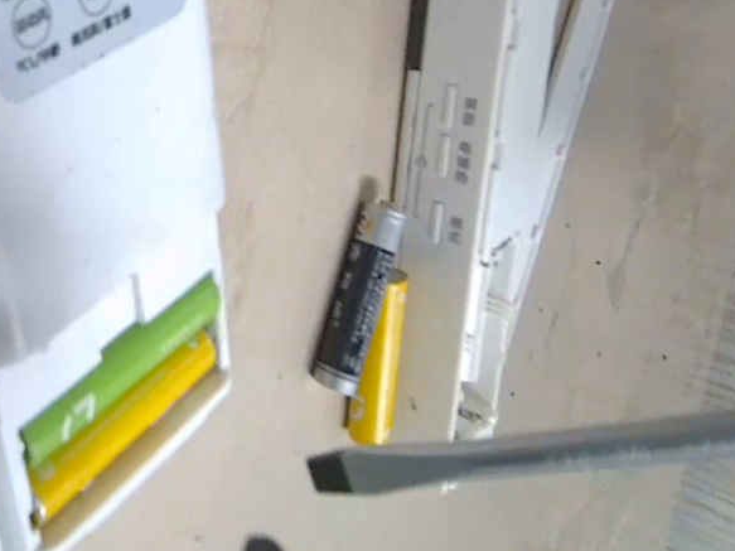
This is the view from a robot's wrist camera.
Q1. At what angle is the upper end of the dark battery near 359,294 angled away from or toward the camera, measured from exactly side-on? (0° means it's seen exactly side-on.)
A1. 0 degrees.

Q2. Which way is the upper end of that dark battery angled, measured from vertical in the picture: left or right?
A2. Right.

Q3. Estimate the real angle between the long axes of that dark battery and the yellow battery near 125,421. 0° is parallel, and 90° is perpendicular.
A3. 53 degrees.

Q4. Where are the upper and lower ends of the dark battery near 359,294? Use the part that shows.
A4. 387,202 and 330,388

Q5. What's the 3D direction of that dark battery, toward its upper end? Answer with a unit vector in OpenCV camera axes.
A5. [0.32, -0.95, 0.02]

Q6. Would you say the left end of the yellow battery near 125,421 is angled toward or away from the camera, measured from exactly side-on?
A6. Toward.

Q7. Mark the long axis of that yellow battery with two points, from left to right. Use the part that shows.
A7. 30,504 and 216,341

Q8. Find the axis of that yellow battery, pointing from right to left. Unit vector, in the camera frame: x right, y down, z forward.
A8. [-0.48, 0.46, -0.75]

